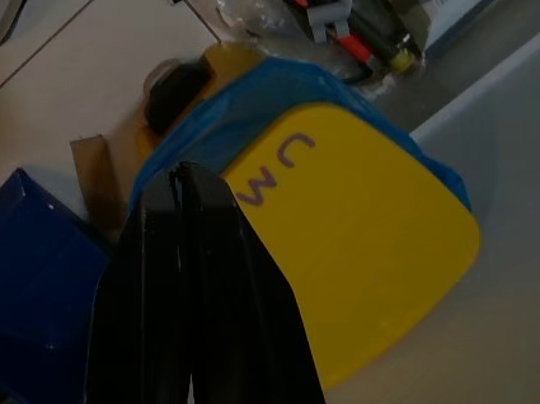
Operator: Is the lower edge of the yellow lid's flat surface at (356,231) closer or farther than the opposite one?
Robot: Farther.
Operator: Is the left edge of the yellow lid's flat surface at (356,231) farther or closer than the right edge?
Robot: Closer.
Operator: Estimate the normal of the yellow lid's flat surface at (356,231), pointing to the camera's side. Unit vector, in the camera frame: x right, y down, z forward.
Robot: [0.27, 0.52, -0.81]
